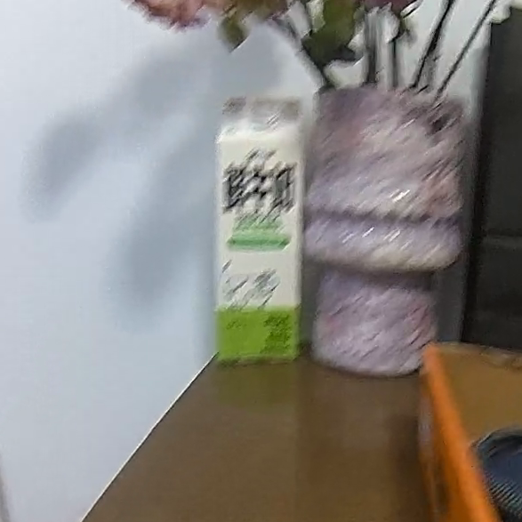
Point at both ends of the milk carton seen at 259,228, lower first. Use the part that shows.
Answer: 260,360 and 262,98
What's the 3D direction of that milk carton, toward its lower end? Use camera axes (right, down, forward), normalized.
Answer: (0.01, 0.99, 0.16)
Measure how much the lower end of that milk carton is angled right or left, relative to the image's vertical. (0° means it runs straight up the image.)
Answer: 0°
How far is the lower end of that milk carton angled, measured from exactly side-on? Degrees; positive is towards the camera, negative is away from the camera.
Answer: -7
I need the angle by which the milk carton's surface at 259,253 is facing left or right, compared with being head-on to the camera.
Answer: 0°
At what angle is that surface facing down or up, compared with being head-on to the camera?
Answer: 9° down
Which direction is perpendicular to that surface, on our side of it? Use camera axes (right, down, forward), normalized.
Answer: (0.01, 0.17, -0.99)
